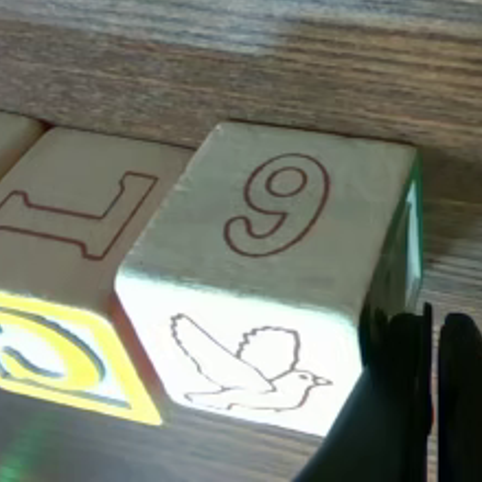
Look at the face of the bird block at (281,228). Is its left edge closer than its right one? Nope.
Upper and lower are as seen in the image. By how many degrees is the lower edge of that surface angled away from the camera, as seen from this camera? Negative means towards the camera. -41
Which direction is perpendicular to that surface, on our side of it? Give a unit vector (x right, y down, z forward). x=-0.18, y=-0.64, z=-0.75
